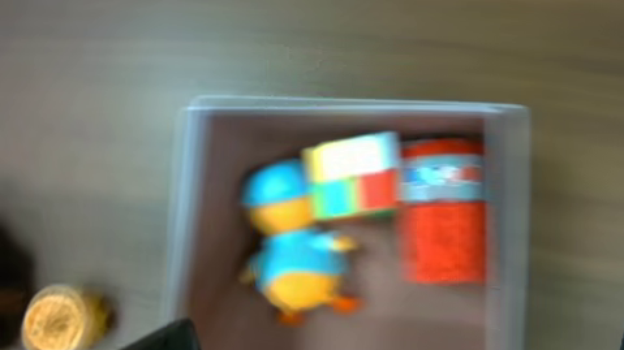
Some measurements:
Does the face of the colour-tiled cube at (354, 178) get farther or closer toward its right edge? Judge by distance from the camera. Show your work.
Normal (right, down, forward): [-0.34, -0.12, -0.93]
Result: Closer.
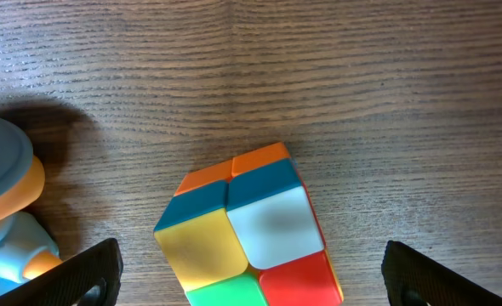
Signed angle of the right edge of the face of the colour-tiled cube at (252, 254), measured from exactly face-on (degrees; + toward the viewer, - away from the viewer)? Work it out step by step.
Normal (right, down, forward): [-0.05, 0.24, -0.97]
Result: 3
